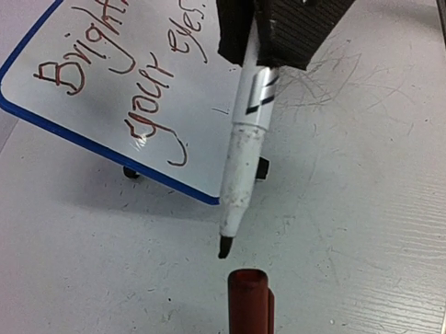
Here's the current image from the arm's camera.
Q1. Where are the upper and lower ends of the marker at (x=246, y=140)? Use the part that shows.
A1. (x=268, y=22) and (x=225, y=259)

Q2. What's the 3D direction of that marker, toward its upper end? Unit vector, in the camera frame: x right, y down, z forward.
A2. [0.16, -0.98, -0.05]

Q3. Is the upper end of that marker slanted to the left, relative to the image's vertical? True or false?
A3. False.

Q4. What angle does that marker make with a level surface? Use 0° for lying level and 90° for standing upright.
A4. 29°.

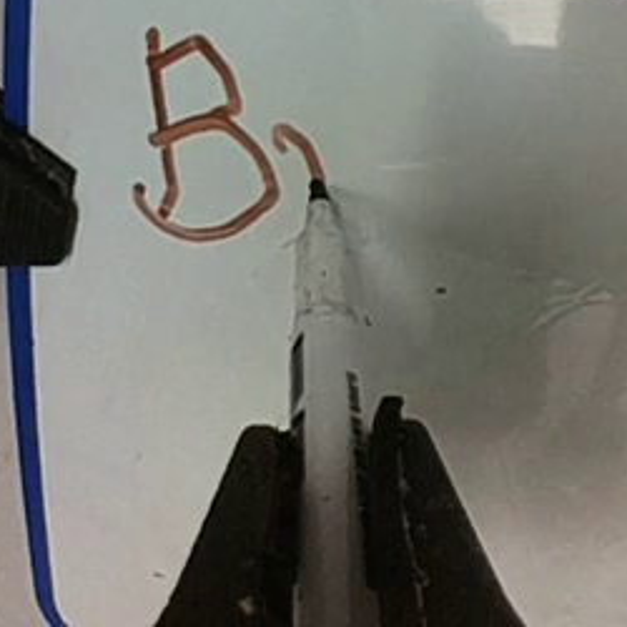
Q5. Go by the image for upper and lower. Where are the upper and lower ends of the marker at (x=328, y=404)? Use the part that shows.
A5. (x=322, y=181) and (x=334, y=626)

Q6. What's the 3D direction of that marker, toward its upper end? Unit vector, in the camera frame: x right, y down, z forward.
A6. [0.00, -0.50, 0.87]

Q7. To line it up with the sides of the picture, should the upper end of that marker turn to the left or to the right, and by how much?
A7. Turn it right by 2°.

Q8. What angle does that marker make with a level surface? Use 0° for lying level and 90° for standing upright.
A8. 35°.

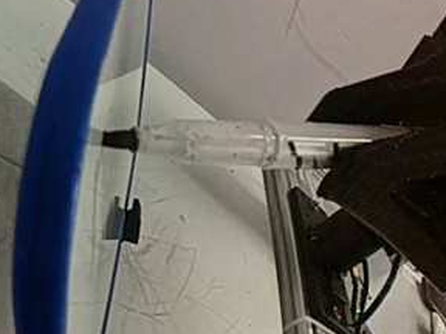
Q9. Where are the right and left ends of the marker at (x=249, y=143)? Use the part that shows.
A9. (x=407, y=143) and (x=90, y=141)

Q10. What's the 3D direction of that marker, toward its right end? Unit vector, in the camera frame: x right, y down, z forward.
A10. [0.88, -0.01, 0.47]

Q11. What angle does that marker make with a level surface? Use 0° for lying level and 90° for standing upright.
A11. 26°.

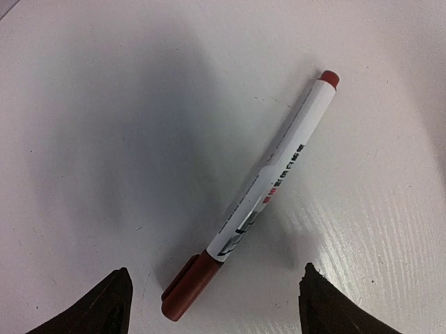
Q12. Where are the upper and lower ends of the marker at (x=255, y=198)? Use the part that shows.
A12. (x=333, y=72) and (x=165, y=316)

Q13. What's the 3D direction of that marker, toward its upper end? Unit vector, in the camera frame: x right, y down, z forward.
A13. [0.56, -0.83, 0.00]

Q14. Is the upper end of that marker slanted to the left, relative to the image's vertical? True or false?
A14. False.

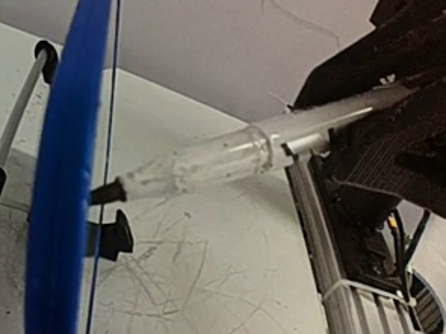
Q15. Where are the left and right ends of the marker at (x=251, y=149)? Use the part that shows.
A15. (x=91, y=203) and (x=409, y=91)

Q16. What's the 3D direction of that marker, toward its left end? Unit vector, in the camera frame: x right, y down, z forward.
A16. [-0.84, 0.29, -0.46]

